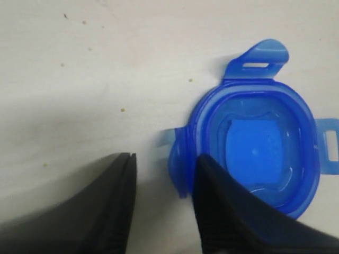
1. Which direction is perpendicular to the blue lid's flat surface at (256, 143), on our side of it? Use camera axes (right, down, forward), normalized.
x=0.32, y=-0.04, z=-0.95
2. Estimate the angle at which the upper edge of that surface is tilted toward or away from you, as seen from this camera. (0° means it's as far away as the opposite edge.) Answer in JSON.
{"direction": "none", "degrees": 0}
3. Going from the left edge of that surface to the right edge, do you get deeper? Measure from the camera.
yep
